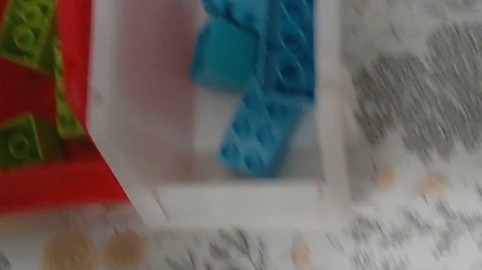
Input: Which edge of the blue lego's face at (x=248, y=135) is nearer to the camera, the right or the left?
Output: The right edge
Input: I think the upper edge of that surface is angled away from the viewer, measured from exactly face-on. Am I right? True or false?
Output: True
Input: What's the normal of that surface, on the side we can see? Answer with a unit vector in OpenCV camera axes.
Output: x=-0.26, y=-0.26, z=-0.93
